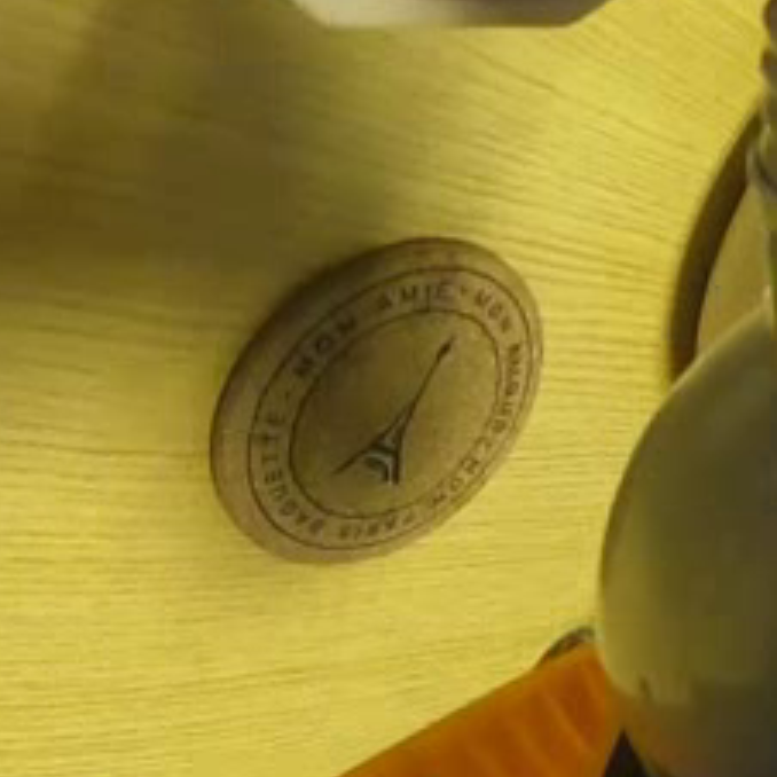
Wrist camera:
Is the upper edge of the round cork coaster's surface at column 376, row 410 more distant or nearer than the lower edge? nearer
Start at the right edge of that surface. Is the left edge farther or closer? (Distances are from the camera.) closer
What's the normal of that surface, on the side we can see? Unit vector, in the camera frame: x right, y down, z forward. [0.59, 0.43, -0.69]
